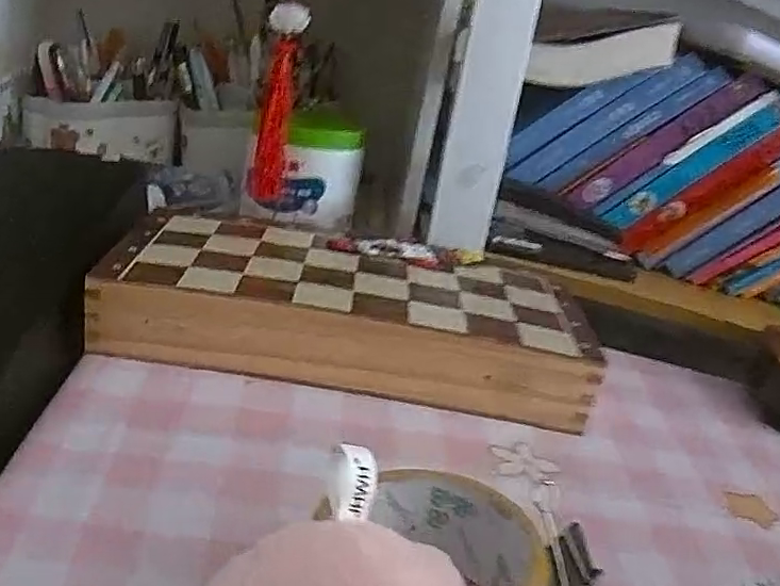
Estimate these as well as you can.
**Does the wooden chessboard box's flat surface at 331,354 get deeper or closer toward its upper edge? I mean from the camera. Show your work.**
Normal (right, down, forward): (0.01, 0.24, -0.97)
Result: Closer

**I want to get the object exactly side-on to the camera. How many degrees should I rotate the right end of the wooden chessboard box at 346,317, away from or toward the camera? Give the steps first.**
Ends: right 603,374; left 87,276
Axis, left to right (right, down, forward): (0.98, 0.20, 0.01)
Result: Turn it away from the camera by 2 degrees

